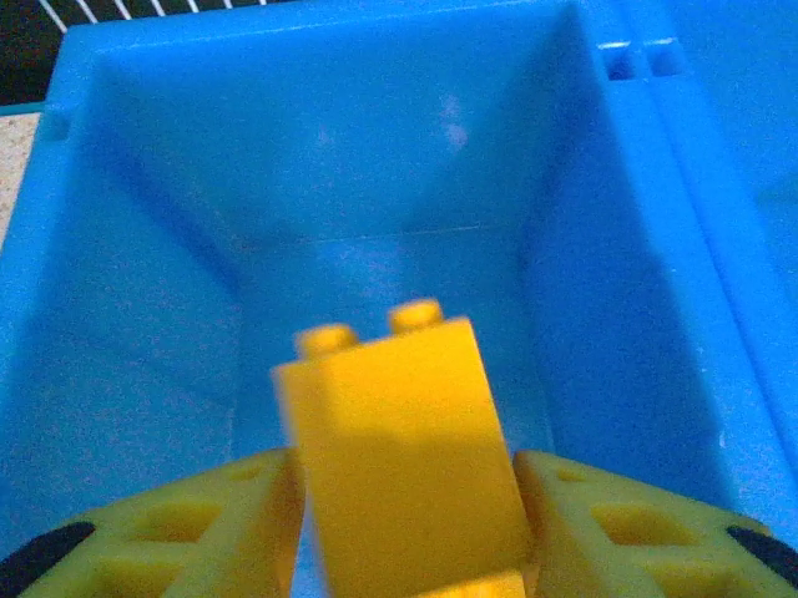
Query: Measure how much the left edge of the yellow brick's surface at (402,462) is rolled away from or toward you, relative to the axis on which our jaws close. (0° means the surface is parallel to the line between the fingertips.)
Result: 0°.
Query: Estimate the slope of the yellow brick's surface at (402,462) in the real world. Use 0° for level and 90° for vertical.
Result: 12°.
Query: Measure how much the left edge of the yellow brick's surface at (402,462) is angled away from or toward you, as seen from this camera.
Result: Away from me by 1°.
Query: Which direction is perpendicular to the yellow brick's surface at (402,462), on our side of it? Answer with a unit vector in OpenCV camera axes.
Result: [-0.03, -0.19, -0.98]
